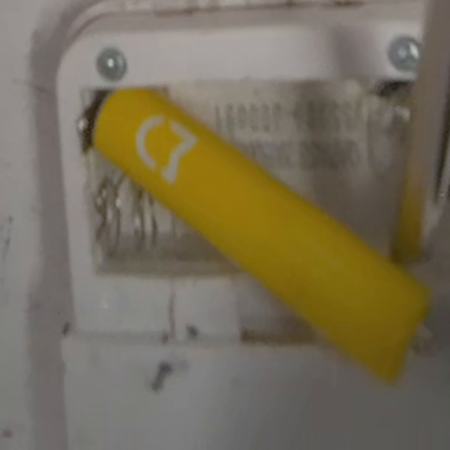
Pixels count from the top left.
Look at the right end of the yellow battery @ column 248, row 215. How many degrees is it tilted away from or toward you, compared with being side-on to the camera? Away by 3°
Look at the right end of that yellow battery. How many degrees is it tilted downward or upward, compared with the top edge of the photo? Down by 39°
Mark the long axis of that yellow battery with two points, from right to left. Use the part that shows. column 411, row 347 and column 105, row 99
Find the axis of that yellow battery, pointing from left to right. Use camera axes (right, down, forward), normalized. x=0.83, y=0.56, z=0.04
